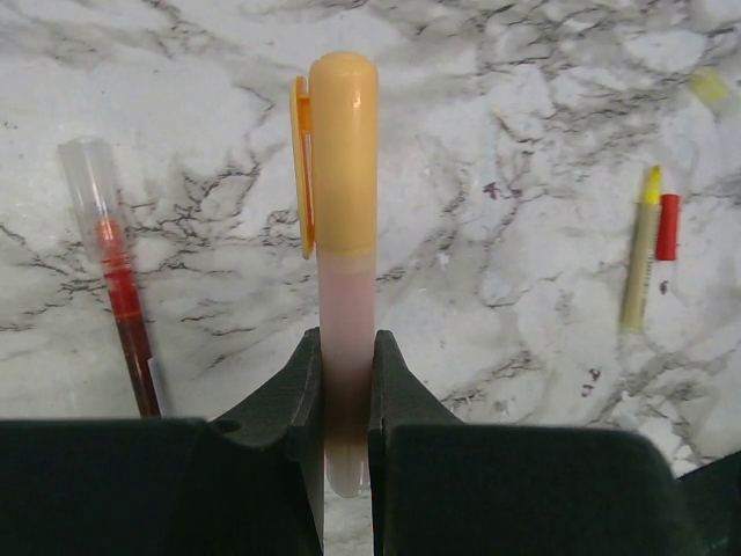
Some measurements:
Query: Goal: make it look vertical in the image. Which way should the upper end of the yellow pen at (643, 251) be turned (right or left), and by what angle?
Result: turn it 9° left
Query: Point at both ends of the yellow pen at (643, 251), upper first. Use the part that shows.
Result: (656, 166) and (629, 333)
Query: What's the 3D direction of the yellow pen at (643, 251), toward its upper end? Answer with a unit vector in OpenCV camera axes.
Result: x=0.17, y=-0.99, z=0.02
